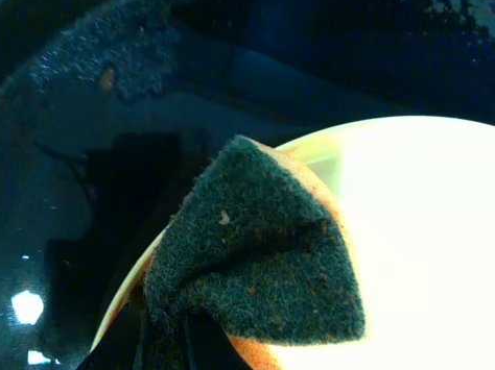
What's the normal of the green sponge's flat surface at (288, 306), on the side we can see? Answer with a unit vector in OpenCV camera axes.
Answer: (0.19, 0.07, -0.98)
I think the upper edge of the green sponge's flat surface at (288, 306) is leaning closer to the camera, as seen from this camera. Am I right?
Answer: Yep
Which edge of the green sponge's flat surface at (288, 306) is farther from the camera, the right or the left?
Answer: Right
